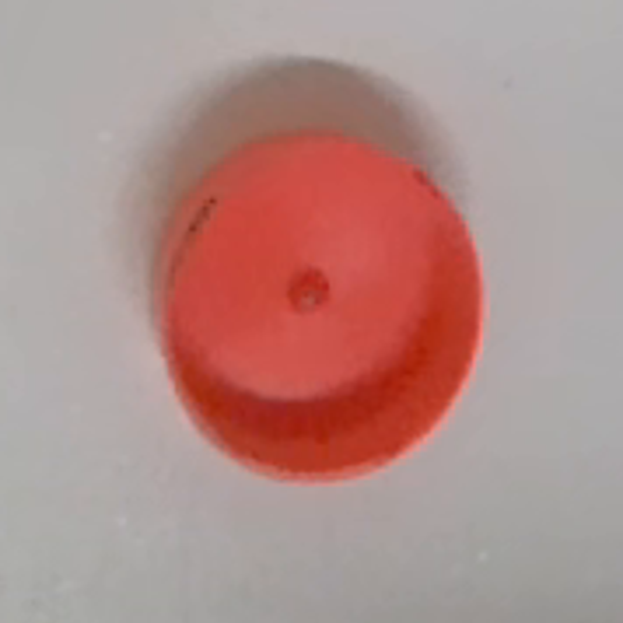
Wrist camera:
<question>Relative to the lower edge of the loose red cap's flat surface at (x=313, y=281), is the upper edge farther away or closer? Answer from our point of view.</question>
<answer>Closer</answer>
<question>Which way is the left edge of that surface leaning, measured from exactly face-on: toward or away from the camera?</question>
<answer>Toward</answer>
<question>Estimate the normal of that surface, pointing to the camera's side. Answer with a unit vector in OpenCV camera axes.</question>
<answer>x=0.24, y=0.27, z=-0.93</answer>
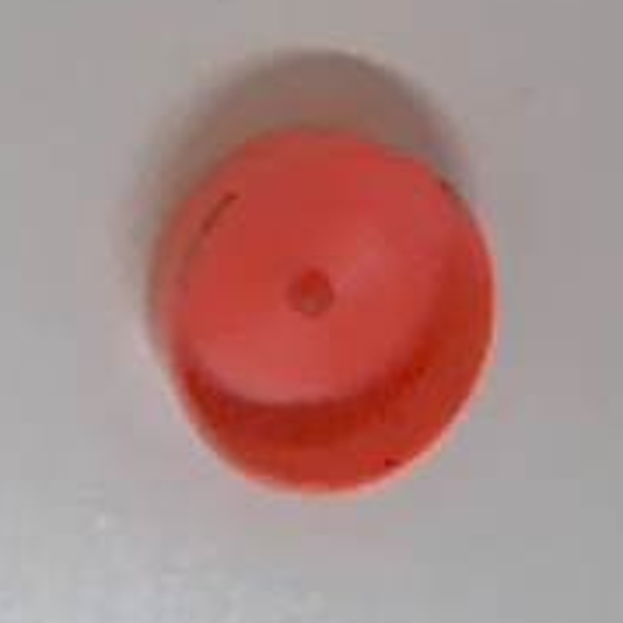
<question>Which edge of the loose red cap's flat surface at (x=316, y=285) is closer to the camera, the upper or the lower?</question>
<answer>Upper</answer>
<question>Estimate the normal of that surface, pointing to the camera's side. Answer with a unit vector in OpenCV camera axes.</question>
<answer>x=0.30, y=0.30, z=-0.90</answer>
